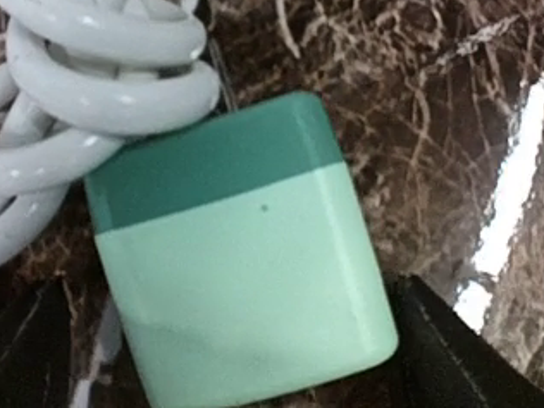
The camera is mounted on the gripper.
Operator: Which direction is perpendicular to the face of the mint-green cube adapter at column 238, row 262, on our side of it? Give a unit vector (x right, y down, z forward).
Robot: (-0.06, 0.05, -1.00)
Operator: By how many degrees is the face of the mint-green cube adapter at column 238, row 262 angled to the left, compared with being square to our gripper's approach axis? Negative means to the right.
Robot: 10
